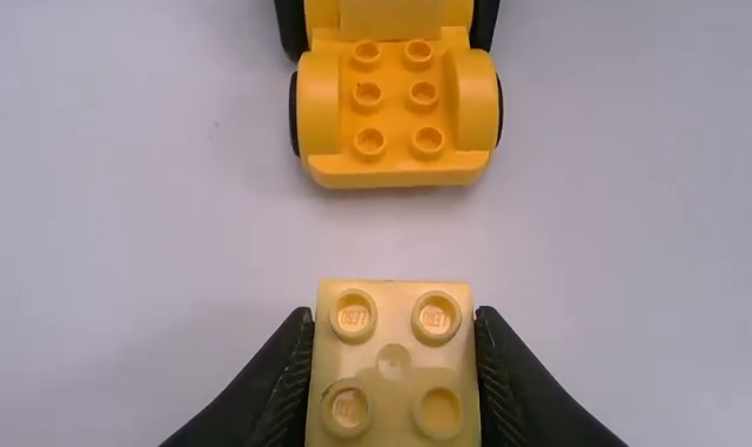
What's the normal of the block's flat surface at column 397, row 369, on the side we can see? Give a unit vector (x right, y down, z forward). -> (-0.01, -0.41, -0.91)
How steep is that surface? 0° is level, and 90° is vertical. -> 4°
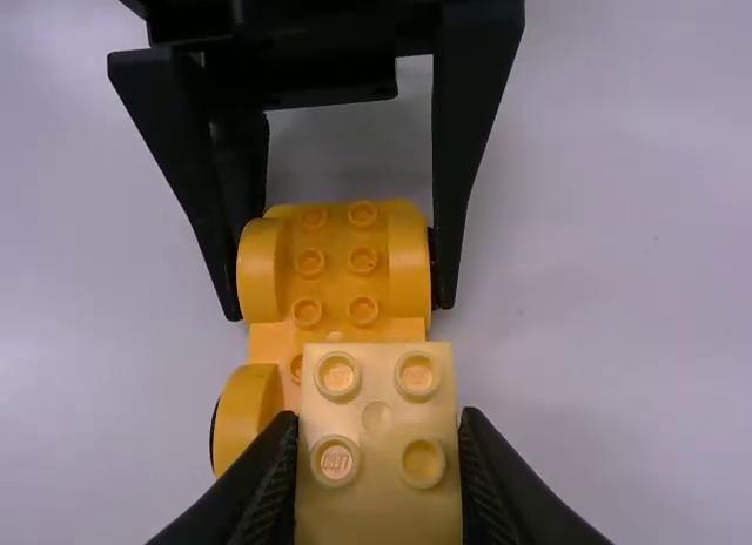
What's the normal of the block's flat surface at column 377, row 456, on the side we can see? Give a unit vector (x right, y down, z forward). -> (-0.04, -0.39, -0.92)
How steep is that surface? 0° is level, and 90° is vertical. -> 3°
